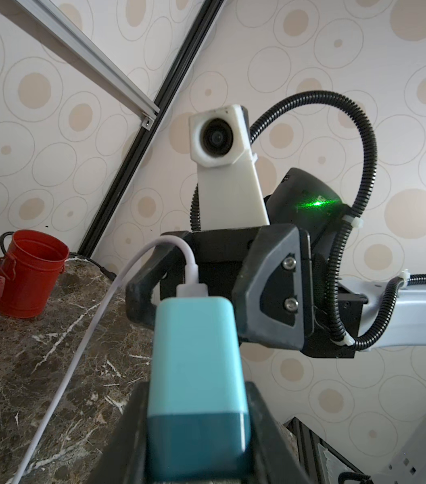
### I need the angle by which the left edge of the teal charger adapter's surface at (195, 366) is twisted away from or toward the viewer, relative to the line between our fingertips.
2° toward the viewer

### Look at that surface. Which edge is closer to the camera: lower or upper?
the lower edge

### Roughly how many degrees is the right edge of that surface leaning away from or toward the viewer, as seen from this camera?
2° away from the viewer

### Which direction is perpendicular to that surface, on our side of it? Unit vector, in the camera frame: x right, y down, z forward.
x=0.07, y=-0.71, z=-0.70

